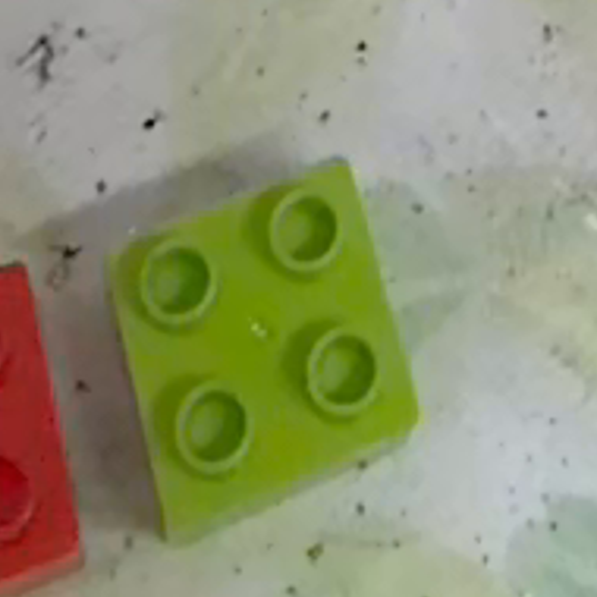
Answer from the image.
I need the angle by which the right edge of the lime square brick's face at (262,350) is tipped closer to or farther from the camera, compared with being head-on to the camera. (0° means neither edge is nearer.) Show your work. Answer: Normal (right, down, forward): (0.01, -0.15, -0.99)
Result: 0°.
